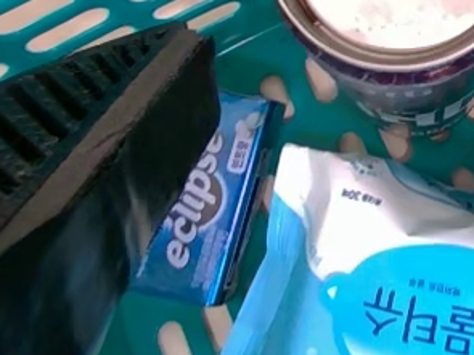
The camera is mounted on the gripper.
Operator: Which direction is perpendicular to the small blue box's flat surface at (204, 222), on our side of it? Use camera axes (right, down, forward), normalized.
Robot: [-0.31, 0.02, -0.95]
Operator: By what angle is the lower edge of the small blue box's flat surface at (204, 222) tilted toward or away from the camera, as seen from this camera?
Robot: Away by 5°.
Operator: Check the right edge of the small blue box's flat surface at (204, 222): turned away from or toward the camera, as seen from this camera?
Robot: Toward.
